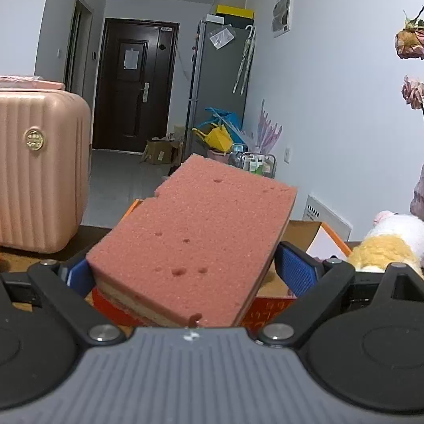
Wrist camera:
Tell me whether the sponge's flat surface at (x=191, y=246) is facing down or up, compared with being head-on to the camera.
Up
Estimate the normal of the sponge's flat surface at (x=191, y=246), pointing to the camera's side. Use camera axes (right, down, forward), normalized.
x=0.05, y=-0.75, z=-0.66
